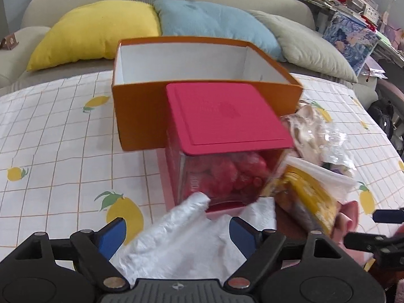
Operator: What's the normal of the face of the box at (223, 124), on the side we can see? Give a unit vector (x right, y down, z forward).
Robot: [0.15, -0.66, -0.74]
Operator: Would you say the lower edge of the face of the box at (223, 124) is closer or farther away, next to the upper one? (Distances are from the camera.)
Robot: Closer
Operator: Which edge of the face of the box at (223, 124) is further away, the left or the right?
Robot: Right
